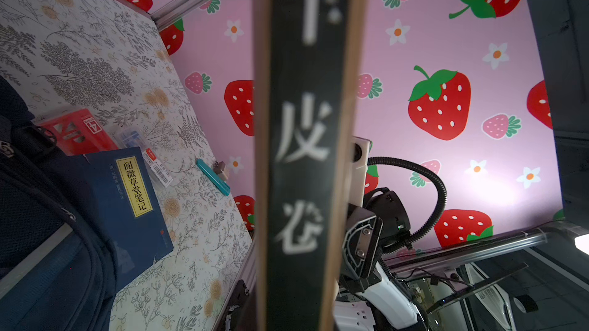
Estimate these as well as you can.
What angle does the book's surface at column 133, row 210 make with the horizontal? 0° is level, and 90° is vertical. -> 9°
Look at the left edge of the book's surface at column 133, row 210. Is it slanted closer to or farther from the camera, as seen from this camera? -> closer
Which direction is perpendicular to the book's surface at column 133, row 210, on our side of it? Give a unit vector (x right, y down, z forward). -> x=0.93, y=-0.24, z=-0.27
